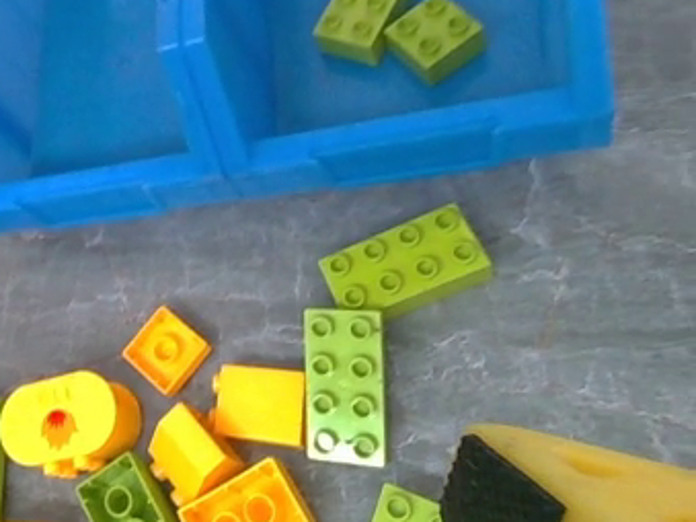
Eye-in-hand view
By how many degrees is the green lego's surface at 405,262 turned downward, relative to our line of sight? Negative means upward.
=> -17
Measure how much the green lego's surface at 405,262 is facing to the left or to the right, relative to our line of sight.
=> 7 degrees left
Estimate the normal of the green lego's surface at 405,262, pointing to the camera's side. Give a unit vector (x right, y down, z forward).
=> x=-0.17, y=-0.29, z=-0.94
